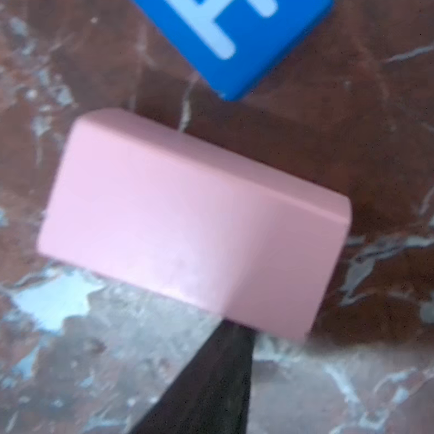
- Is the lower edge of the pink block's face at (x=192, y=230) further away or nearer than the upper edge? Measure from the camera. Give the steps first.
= Normal (right, down, forward): (-0.27, 0.35, -0.90)
Result: further away
